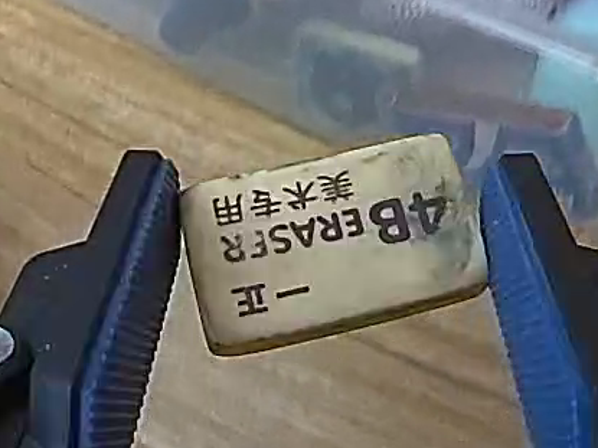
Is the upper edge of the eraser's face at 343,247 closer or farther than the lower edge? farther
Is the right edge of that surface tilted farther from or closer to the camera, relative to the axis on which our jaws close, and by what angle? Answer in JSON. {"direction": "farther", "degrees": 1}
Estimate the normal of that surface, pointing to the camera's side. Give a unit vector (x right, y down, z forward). x=0.00, y=-0.25, z=-0.97
